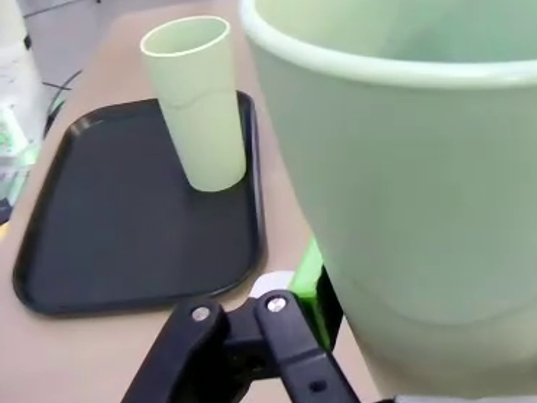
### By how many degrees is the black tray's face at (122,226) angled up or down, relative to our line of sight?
Up by 50 deg

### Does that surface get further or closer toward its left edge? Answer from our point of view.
Further

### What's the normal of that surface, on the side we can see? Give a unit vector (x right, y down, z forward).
[-0.18, -0.74, -0.64]

